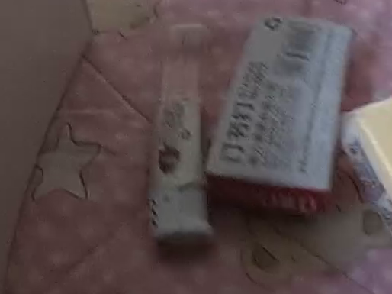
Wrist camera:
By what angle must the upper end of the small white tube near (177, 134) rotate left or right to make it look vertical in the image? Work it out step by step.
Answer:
Ends: upper (188, 23); lower (179, 244)
Result: turn it left by 2 deg
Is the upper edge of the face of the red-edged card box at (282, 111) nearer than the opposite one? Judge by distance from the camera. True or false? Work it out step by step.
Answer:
Normal (right, down, forward): (-0.17, -0.54, -0.82)
Result: false
